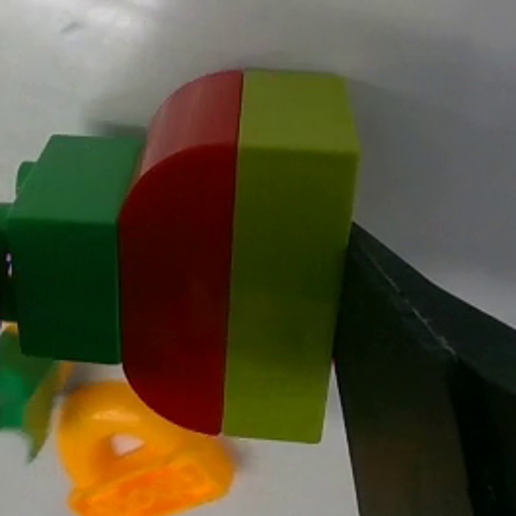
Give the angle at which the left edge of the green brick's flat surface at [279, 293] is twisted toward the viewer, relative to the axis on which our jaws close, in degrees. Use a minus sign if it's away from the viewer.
-6
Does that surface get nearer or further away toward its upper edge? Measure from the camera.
Nearer
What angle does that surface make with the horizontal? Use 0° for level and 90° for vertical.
8 degrees
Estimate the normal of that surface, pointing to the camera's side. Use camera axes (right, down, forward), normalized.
(-0.04, 0.56, -0.83)
